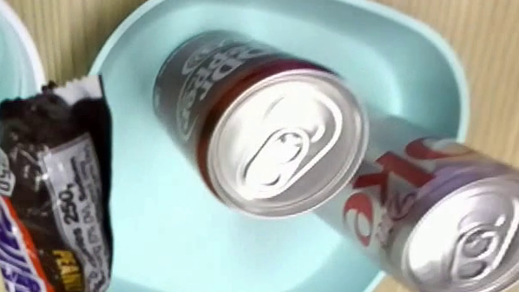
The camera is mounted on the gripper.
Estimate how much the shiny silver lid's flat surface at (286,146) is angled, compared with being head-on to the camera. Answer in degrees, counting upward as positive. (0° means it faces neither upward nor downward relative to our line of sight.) -16
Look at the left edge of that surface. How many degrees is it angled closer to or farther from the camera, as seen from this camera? Closer to the camera by 22°.
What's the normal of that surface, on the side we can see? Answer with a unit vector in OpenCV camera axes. [0.32, 0.26, -0.91]
